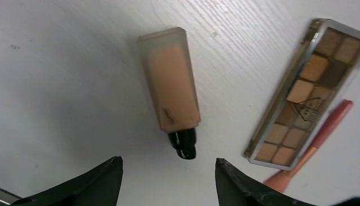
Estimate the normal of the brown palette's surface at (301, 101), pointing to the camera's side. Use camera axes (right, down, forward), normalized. x=0.12, y=0.36, z=-0.93
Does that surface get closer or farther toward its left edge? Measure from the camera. closer
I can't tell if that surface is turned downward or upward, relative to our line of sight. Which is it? down
